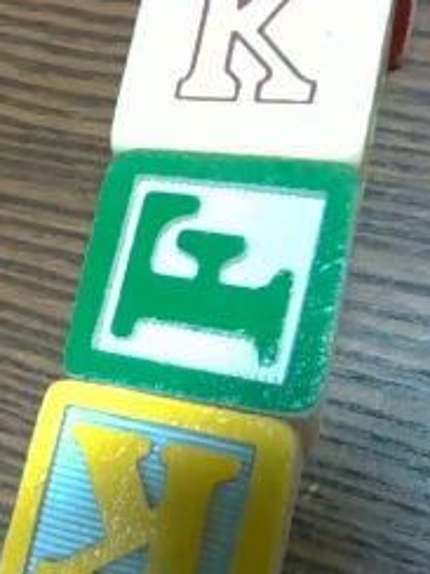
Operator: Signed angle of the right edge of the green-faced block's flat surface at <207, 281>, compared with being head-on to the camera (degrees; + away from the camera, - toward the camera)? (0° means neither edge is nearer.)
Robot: -8
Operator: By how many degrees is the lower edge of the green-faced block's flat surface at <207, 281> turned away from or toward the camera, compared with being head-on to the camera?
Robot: toward by 20 deg
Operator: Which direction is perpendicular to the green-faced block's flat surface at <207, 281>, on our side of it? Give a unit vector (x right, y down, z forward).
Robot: x=-0.13, y=-0.32, z=-0.94
